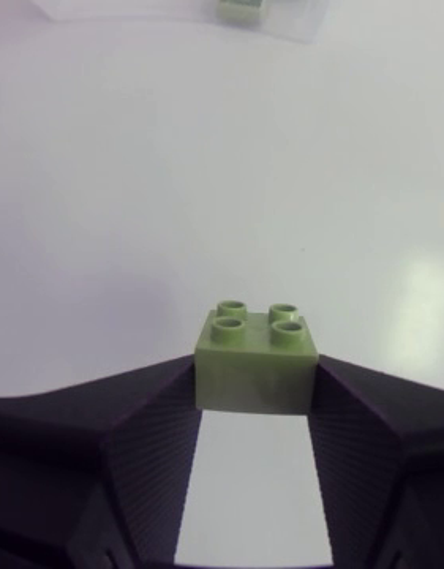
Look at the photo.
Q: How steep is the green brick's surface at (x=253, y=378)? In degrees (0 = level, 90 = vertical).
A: 11°
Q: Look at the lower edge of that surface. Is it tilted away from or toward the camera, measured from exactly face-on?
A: away
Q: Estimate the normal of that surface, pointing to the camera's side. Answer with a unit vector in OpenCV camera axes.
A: x=-0.11, y=0.19, z=-0.98
